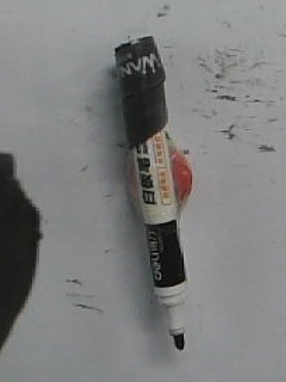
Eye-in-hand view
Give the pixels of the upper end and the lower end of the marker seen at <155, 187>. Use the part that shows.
<132, 39> and <179, 349>
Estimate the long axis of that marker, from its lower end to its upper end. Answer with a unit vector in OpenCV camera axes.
[-0.16, -0.96, -0.23]
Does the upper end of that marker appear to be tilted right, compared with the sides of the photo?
no
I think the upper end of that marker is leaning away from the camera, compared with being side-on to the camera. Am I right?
no
